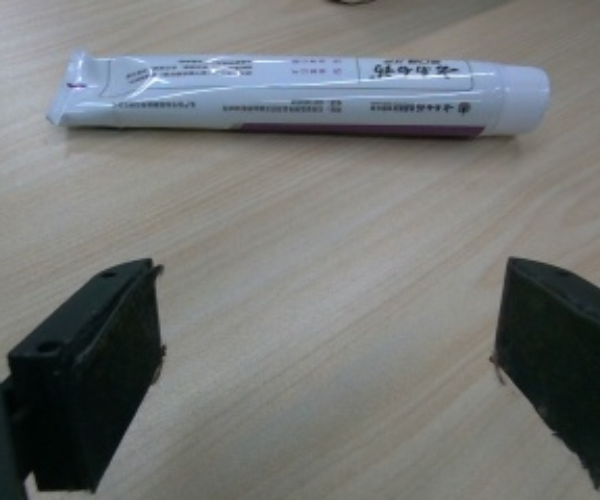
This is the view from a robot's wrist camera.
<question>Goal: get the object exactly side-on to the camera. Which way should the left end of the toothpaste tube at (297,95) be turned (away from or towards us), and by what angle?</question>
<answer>turn it towards us by 1°</answer>
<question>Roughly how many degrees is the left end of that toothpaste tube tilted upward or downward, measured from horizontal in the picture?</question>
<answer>up by 1°</answer>
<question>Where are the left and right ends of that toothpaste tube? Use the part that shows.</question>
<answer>(44,90) and (549,101)</answer>
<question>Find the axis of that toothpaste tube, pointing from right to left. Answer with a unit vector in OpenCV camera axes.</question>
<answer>[-1.00, -0.03, 0.00]</answer>
